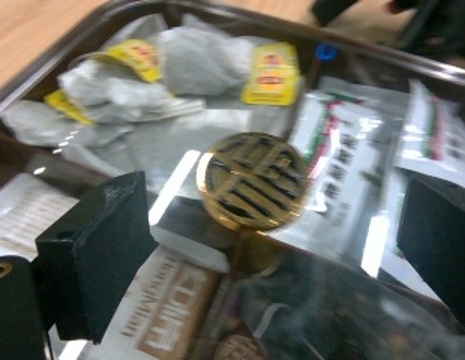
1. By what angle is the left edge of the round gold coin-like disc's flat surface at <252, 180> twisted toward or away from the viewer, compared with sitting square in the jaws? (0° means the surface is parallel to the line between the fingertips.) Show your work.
Normal (right, down, forward): (0.01, -0.49, -0.87)
Line between the fingertips: (1.00, 0.00, -0.04)
Result: 3 deg toward.
